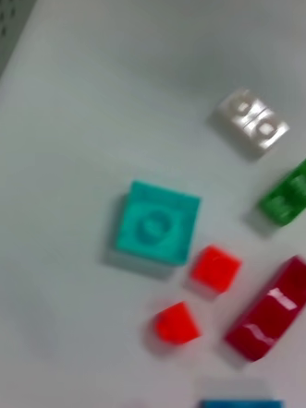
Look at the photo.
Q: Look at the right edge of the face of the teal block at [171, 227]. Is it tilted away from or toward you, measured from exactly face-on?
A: away
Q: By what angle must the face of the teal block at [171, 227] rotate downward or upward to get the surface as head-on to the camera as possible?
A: turn it down by 15°
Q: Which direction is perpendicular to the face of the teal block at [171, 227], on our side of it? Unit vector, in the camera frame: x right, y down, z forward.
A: (0.13, -0.30, -0.95)
